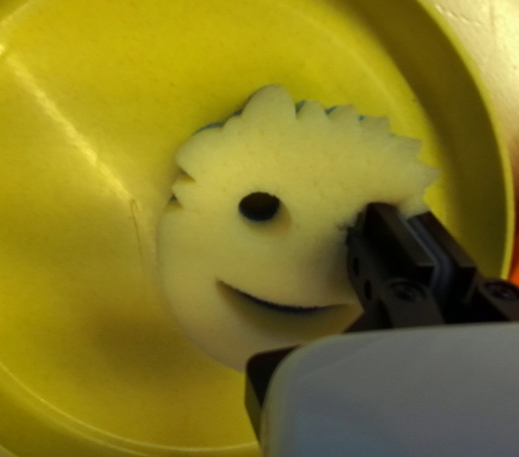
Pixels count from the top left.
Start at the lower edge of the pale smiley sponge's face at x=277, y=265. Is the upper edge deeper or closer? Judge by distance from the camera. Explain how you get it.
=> Normal (right, down, forward): x=-0.02, y=0.33, z=-0.94
Result: Closer.
